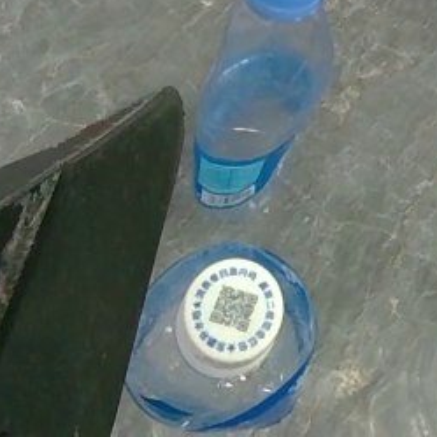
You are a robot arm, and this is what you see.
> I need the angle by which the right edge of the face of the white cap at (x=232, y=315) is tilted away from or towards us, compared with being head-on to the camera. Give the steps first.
Normal (right, down, forward): x=0.08, y=-0.32, z=-0.94
Result: Away from us by 5 deg.
